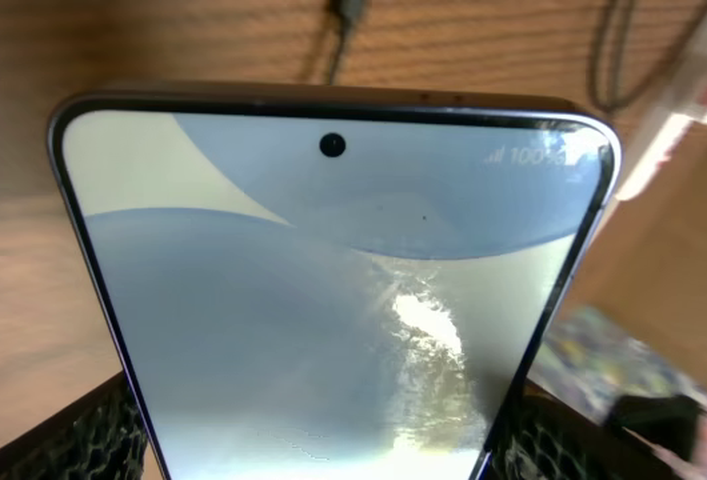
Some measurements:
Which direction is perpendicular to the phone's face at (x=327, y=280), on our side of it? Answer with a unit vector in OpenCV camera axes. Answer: (0.05, 0.53, -0.85)
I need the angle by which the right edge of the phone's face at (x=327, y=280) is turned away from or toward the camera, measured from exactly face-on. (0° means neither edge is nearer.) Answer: 0 deg
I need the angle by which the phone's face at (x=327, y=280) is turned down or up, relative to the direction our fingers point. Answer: Down by 6 deg
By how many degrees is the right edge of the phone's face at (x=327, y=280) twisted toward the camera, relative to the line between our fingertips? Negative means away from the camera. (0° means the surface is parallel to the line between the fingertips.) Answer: 0
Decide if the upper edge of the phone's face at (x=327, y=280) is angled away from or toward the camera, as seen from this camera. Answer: Toward
